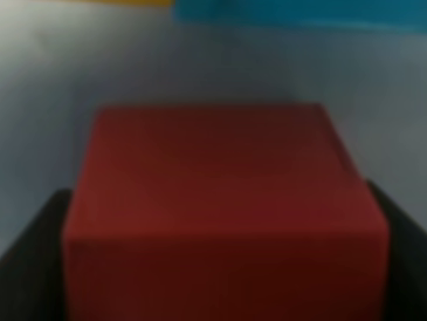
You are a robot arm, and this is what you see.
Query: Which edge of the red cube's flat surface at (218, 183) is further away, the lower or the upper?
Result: The upper edge.
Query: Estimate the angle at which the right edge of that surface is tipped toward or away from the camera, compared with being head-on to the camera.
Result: Away from the camera by 2 deg.
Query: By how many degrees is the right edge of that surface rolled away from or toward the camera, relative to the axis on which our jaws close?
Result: Toward the camera by 2 deg.
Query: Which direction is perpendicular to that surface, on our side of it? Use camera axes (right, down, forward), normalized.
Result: x=0.01, y=-0.84, z=-0.55
